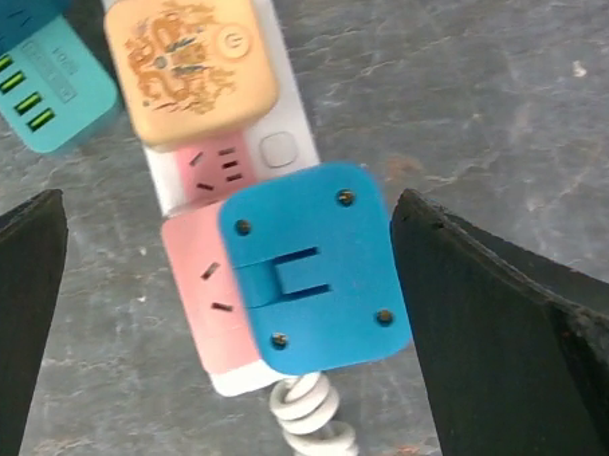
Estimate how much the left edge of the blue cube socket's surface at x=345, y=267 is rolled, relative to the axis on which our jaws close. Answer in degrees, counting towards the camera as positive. -15
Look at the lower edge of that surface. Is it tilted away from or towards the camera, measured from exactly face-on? Away.
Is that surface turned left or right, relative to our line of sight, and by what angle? Left by 5°.
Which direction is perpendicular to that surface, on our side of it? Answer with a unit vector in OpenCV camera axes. x=-0.15, y=0.19, z=-0.97
